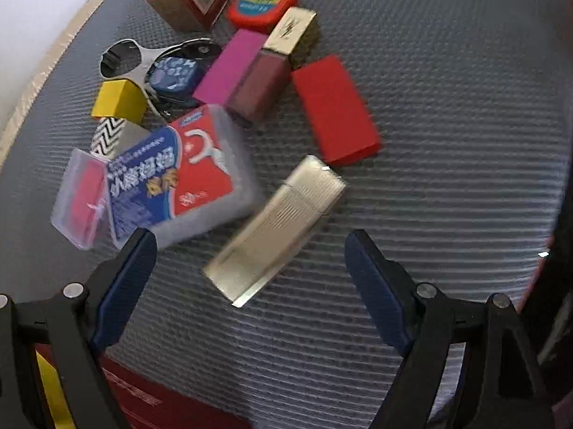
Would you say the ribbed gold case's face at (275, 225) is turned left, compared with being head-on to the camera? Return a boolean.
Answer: True
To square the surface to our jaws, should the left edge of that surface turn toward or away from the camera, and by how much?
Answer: Turn it 18 degrees toward the camera
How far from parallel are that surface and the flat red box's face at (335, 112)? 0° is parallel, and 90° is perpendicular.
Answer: 3 degrees
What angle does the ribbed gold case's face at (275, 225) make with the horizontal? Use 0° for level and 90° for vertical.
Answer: 3 degrees
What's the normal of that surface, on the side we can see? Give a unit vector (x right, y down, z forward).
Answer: x=-0.18, y=-0.05, z=-0.98
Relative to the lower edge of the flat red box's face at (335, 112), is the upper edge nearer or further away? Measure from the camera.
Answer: Further away
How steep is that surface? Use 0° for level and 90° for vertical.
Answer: 1 degree
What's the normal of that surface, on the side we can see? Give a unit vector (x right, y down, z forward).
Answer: x=-0.23, y=-0.08, z=-0.97
